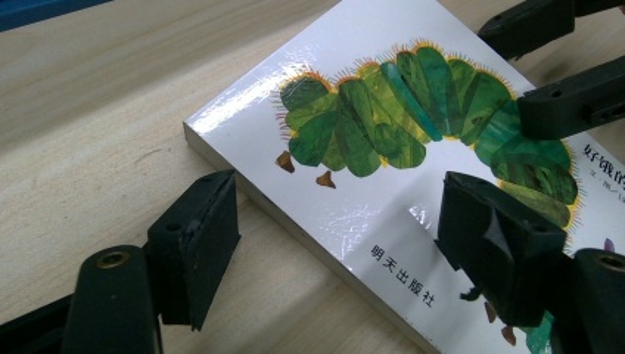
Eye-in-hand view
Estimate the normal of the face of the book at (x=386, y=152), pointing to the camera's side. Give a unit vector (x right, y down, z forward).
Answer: x=0.24, y=-0.31, z=-0.92
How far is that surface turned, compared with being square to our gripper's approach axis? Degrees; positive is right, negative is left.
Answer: 17
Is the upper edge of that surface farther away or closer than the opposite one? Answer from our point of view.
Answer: Farther away
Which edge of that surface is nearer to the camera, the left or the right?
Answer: Left
